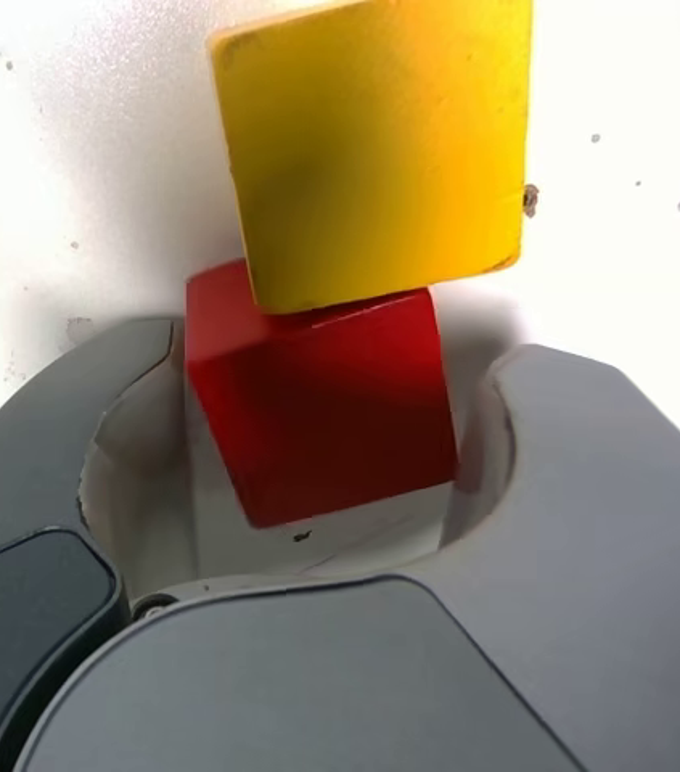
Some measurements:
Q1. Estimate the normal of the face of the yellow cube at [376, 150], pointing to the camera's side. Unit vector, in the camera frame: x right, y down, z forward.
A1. [0.17, 0.49, -0.86]

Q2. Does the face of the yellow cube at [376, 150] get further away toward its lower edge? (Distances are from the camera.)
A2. Yes

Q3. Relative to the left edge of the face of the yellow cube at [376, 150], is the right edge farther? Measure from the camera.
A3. Yes

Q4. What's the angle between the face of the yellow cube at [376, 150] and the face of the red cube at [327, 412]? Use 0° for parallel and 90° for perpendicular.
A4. 1°

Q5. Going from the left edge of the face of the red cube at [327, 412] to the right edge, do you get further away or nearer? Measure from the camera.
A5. Further away

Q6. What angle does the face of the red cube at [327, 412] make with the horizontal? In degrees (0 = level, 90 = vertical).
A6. 3°

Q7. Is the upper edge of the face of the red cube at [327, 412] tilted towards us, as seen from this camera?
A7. Yes

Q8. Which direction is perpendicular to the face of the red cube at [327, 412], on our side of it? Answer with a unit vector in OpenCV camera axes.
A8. [0.17, 0.47, -0.87]

